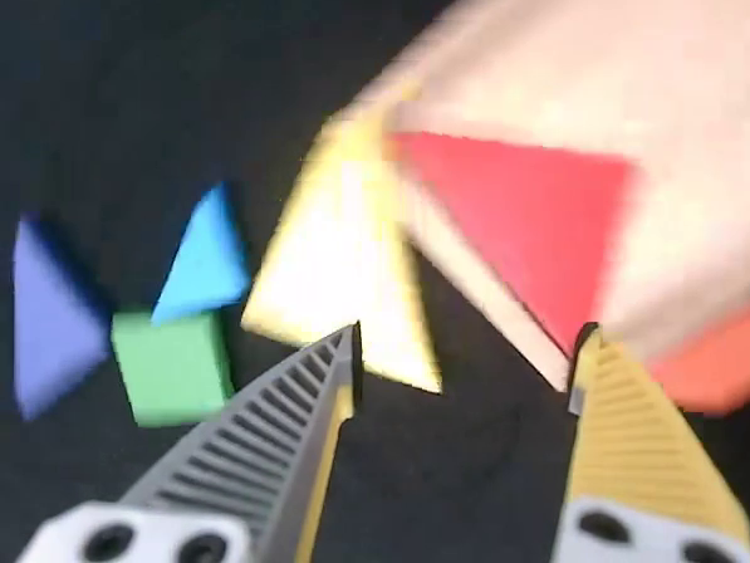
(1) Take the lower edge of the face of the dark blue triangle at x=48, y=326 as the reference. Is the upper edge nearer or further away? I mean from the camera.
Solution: Nearer
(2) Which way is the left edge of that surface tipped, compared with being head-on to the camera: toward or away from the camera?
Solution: Away from the camera
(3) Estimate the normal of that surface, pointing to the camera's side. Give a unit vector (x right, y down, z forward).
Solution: x=-0.15, y=0.34, z=-0.93
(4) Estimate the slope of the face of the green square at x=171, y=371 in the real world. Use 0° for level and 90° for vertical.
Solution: 0 deg
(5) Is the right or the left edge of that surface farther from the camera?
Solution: The left edge
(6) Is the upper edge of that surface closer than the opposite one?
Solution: Yep
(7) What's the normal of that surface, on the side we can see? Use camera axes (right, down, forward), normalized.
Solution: x=-0.12, y=0.34, z=-0.93
